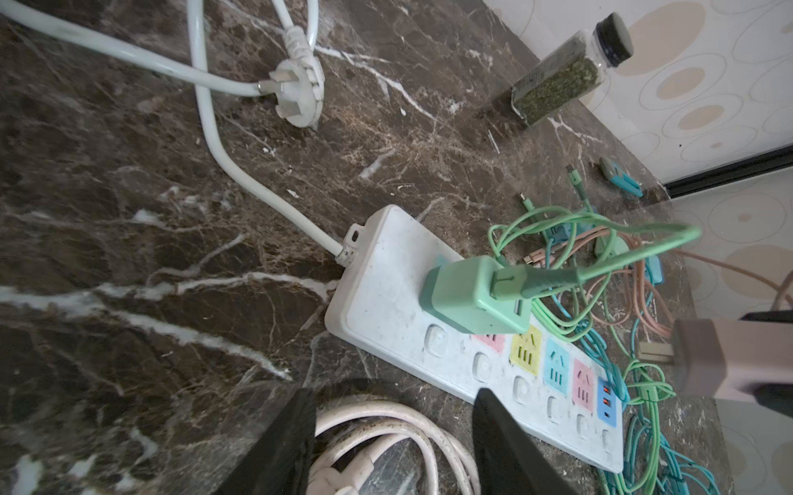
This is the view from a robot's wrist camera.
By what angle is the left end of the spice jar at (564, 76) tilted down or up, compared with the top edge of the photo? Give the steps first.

Ends: left (515, 112); right (628, 31)
Result: down by 36 degrees

